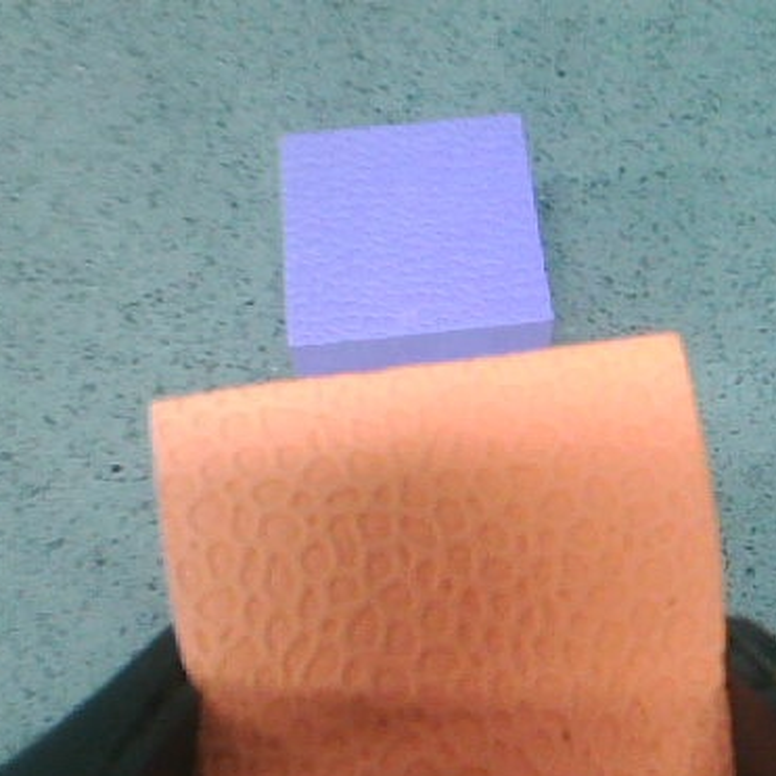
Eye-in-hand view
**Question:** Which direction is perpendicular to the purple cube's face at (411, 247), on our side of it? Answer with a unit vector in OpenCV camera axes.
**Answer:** (-0.08, -0.47, -0.88)

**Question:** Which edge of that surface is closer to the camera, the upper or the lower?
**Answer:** Lower.

